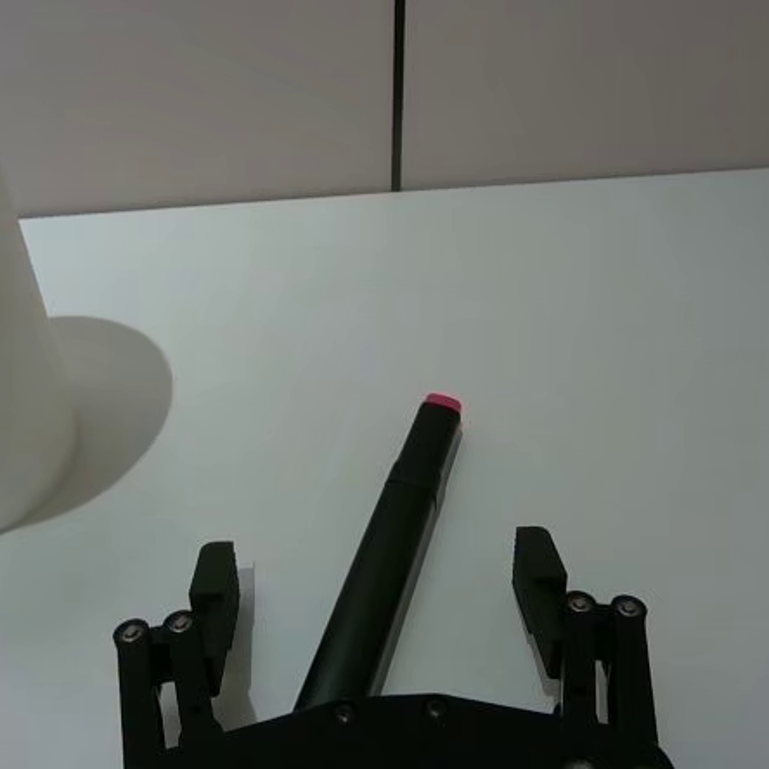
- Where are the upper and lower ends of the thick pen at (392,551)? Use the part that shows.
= (451,397) and (325,723)
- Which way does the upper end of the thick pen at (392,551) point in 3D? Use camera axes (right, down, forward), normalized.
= [0.34, -0.70, 0.63]
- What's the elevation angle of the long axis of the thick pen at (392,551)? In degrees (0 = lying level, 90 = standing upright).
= 4°
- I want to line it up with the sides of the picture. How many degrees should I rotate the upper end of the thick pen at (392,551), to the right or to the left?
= Turn it 21° left
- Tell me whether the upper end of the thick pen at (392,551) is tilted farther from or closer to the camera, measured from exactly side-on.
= Farther
